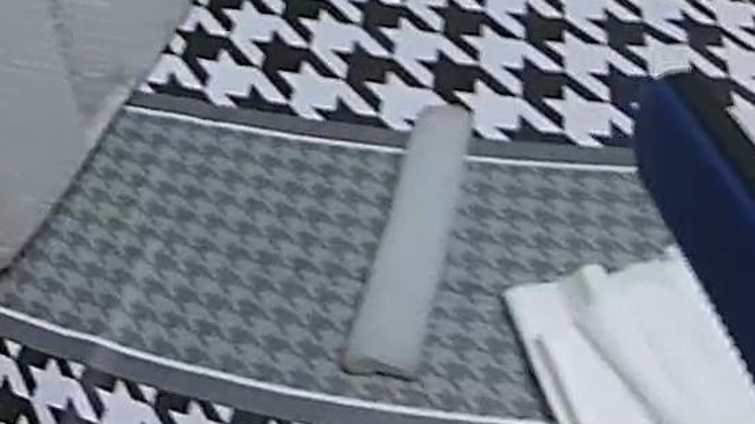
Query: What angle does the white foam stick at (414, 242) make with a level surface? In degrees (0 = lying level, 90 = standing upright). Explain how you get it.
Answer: Ends: upper (447, 103); lower (378, 379)
Axis, lower to upper (right, down, forward): [0.22, -0.80, 0.56]
Up: [-0.01, -0.58, -0.82]
Result: 1°.
